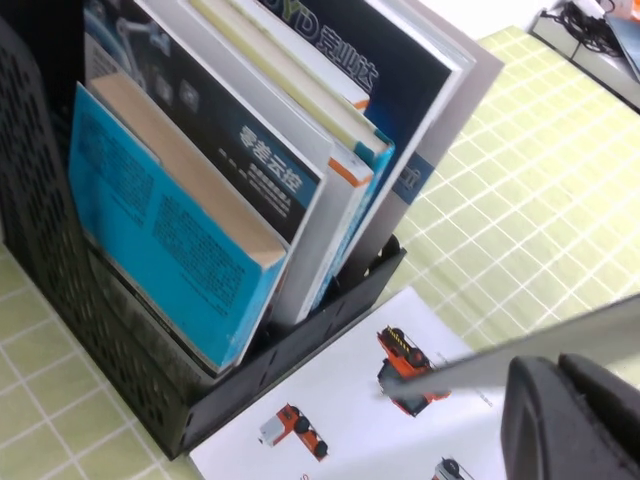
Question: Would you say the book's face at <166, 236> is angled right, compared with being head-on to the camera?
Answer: no

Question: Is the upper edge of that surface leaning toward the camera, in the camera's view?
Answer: yes

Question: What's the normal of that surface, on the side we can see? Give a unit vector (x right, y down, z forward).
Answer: x=-0.64, y=0.36, z=-0.68

